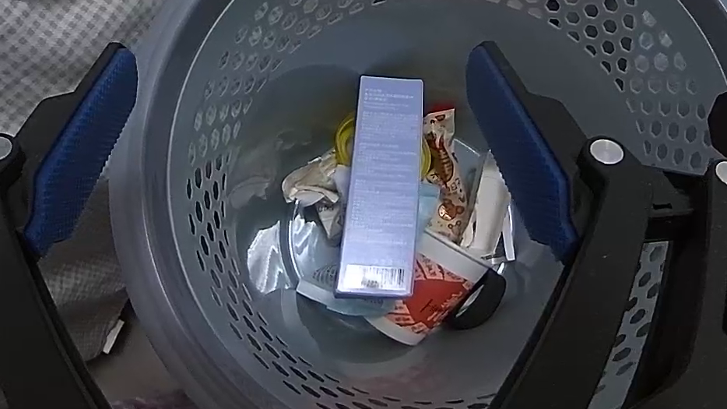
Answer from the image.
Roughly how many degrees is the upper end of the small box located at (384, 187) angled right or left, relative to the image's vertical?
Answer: 4° right.
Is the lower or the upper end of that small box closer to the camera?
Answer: Lower.
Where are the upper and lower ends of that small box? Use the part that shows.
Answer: (389, 76) and (374, 297)
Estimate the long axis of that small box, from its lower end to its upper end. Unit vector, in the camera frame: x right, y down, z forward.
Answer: (0.07, -0.97, 0.25)
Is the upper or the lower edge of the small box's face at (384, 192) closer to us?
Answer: Lower.
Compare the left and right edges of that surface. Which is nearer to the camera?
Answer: Left.
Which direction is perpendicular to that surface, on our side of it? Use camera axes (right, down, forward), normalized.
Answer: (0.12, -0.24, -0.96)
